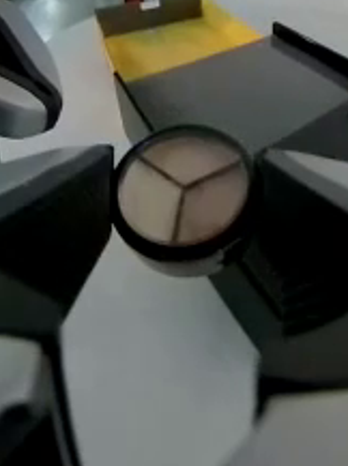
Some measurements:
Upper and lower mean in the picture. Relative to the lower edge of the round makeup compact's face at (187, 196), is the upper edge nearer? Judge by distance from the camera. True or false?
false
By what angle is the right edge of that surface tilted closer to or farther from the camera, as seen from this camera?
closer by 5 degrees
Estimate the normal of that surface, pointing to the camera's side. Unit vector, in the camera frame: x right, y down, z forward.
(-0.11, -0.28, -0.96)
